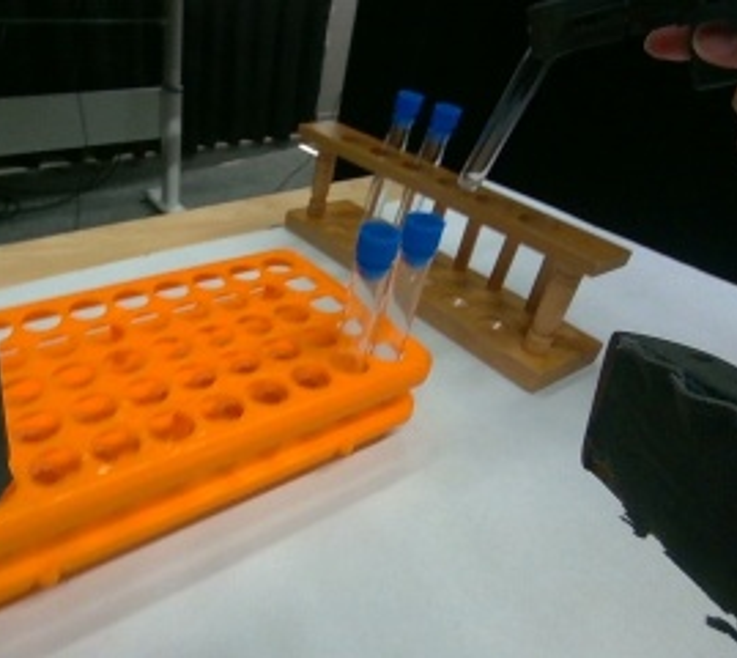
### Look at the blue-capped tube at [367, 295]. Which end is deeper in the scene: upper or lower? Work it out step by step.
Ends: lower [353, 368]; upper [382, 220]
Axis, upper to lower (right, down, forward): (-0.14, 0.71, 0.69)
Result: The lower end.

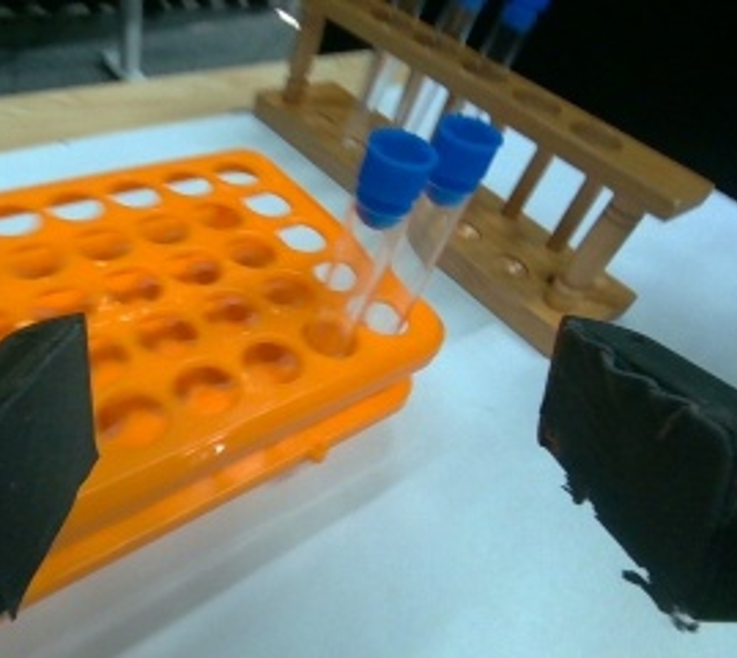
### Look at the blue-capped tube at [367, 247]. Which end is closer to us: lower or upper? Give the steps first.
Ends: upper [410, 133]; lower [328, 355]
Axis, lower to upper (right, down, forward): (0.26, -0.60, -0.75)
Result: The upper end.

